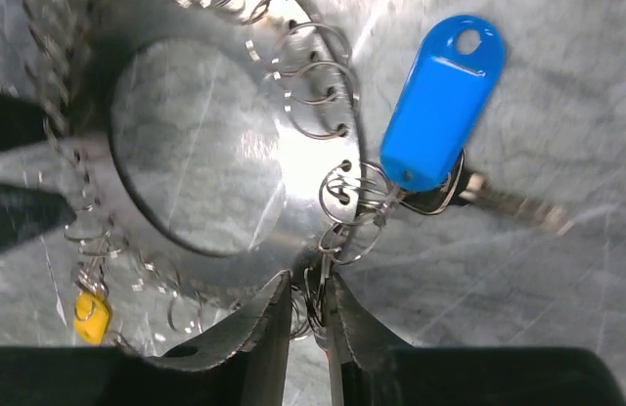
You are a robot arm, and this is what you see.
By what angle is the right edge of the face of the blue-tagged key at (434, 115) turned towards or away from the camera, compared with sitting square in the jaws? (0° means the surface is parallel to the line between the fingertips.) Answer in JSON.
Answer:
{"direction": "towards", "degrees": 20}
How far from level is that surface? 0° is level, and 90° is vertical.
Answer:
2°.
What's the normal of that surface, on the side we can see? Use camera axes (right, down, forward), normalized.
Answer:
[-0.38, 0.33, -0.87]
